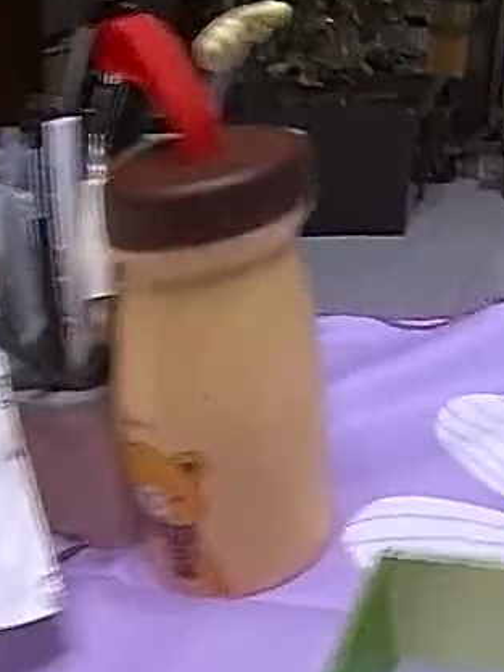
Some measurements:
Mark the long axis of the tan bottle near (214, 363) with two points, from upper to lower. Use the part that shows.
(203, 131) and (246, 594)
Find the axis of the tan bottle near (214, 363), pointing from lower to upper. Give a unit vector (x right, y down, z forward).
[-0.11, -0.91, -0.39]
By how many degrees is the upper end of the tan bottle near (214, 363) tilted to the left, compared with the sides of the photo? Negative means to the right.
5
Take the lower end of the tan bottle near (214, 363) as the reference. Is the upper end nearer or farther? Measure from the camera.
Nearer.
